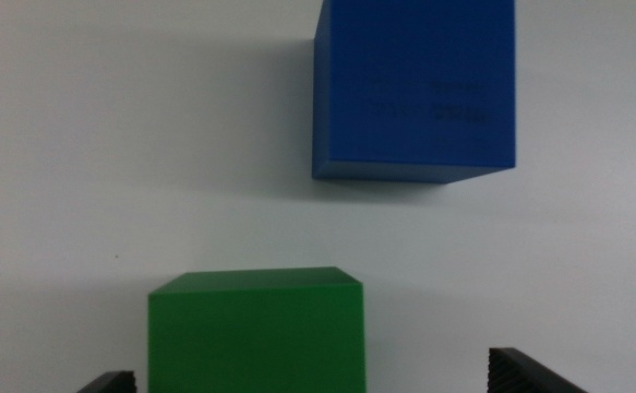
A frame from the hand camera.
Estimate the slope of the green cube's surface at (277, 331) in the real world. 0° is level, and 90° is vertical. 5 deg
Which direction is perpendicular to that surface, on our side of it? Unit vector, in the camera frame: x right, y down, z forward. (-0.01, -0.05, -1.00)
